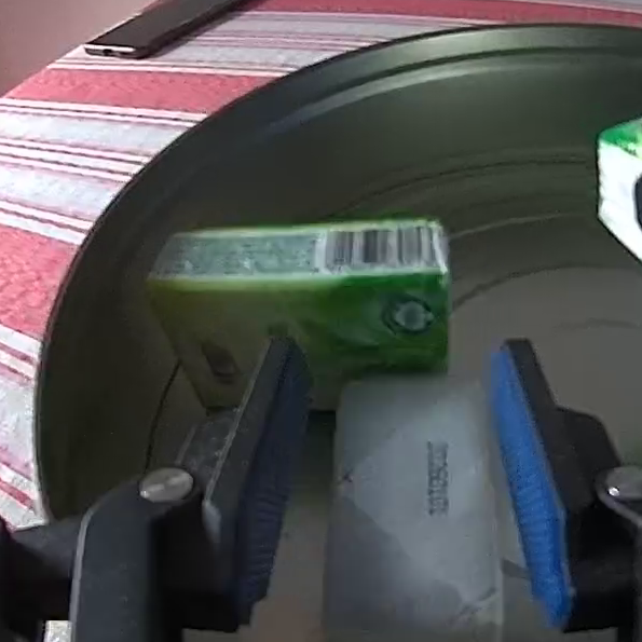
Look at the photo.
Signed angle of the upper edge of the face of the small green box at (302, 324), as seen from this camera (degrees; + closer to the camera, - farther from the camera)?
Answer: 41
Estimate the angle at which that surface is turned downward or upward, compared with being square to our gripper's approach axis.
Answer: 14° downward
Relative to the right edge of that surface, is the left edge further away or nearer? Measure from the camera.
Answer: further away
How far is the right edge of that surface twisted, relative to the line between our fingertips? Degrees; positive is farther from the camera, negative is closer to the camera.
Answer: -5
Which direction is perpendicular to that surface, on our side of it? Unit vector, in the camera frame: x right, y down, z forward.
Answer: x=-0.16, y=0.65, z=-0.75
